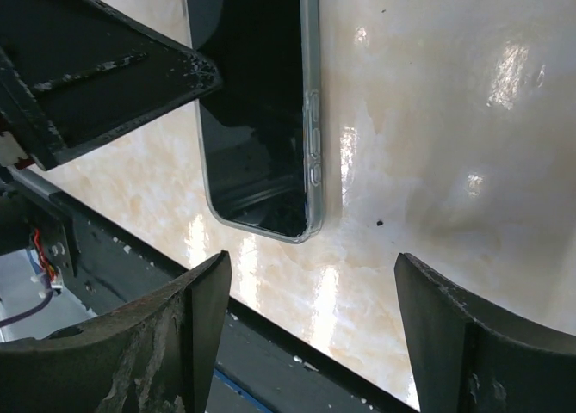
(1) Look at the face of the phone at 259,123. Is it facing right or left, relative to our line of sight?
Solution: left
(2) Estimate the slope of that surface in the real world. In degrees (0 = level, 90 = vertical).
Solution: 1 deg
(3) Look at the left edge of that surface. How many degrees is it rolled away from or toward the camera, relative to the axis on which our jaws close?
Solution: away by 34 deg
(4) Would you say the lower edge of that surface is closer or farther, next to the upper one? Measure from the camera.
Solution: farther
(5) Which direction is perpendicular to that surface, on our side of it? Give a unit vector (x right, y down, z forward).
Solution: [-0.62, 0.29, -0.73]
